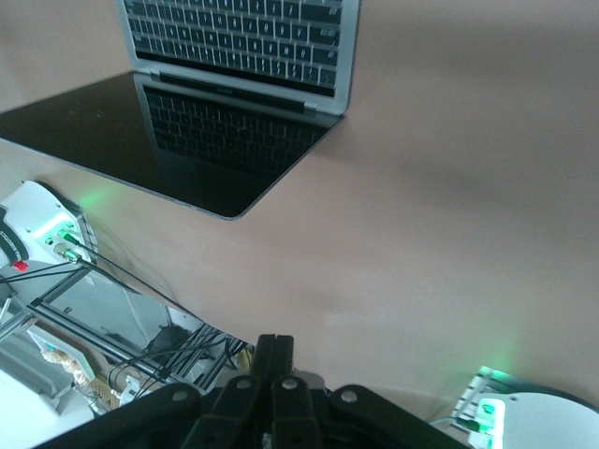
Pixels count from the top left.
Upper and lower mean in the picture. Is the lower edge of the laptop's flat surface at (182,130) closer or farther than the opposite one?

Closer

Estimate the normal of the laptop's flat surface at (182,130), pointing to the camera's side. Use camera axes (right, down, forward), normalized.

x=0.05, y=-0.78, z=-0.62

